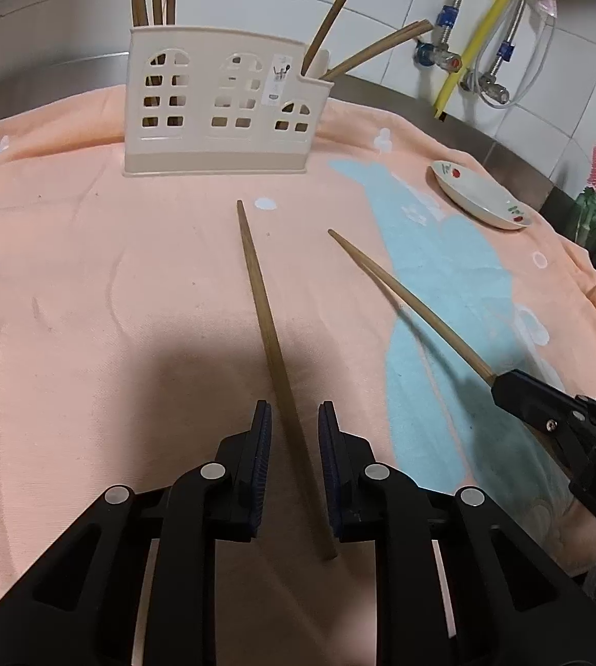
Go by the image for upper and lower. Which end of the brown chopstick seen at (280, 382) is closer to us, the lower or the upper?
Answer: The lower end
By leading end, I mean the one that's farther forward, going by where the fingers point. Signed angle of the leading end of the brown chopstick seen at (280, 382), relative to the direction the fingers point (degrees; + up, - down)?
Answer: 39
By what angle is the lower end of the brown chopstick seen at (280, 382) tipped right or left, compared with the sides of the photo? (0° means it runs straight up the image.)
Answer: 14° right
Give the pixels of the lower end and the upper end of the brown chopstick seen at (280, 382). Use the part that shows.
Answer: (328, 560) and (238, 201)
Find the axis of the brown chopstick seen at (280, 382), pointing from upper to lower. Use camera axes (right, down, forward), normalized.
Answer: [0.24, 0.79, -0.56]
